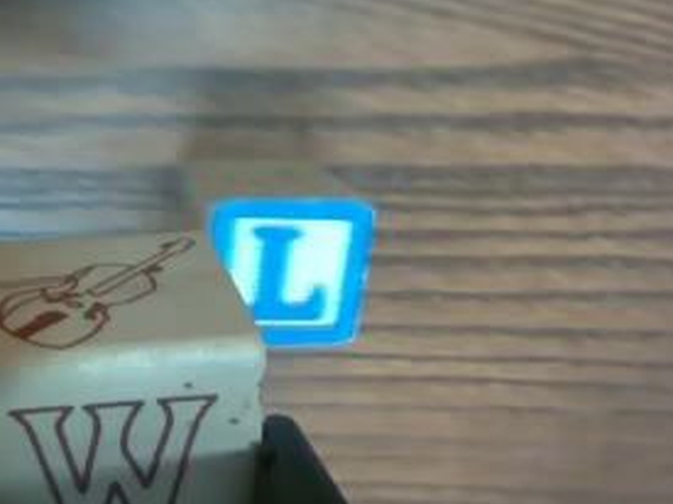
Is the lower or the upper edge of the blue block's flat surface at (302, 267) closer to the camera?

The upper edge

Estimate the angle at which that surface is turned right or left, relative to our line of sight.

22 degrees right

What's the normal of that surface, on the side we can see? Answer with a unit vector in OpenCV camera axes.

[0.38, 0.36, -0.85]

